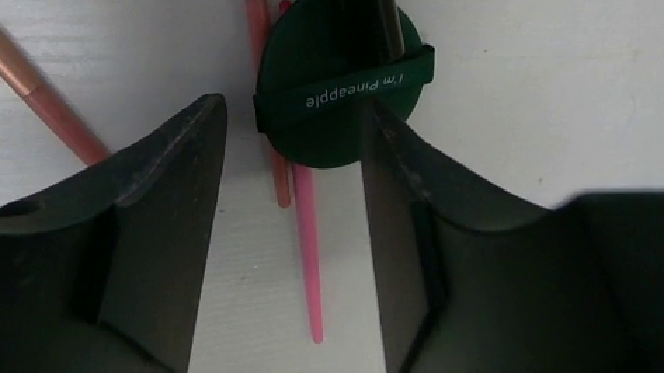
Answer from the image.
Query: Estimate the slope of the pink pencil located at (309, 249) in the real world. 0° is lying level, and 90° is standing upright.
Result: 0°
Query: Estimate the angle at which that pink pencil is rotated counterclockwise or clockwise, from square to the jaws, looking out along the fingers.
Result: counterclockwise by 5°
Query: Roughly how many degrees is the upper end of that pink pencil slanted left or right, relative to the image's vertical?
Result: left by 5°
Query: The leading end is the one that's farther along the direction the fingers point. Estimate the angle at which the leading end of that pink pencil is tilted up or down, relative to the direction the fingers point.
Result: up by 59°
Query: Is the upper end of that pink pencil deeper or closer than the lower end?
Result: closer
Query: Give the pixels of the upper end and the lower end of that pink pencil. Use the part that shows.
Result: (302, 164) and (318, 343)
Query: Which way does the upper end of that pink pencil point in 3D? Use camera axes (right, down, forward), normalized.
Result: [-0.06, -0.83, -0.56]
